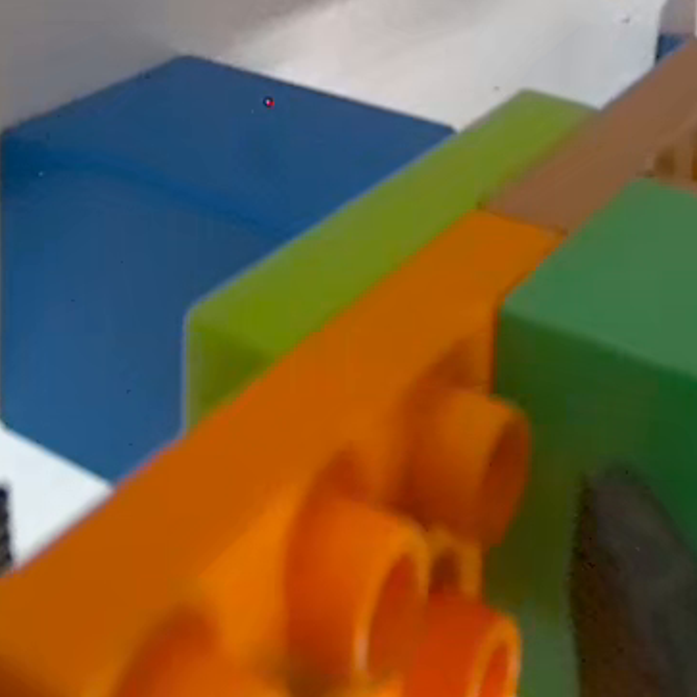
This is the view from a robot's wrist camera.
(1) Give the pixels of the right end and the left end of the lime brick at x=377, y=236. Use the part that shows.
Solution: x=579, y=94 and x=167, y=383
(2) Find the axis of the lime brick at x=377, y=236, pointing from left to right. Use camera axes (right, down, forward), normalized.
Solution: [0.60, -0.42, 0.68]
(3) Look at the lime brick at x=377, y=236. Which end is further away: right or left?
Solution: Right
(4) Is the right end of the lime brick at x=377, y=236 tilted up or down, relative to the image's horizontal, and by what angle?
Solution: Up by 35 deg
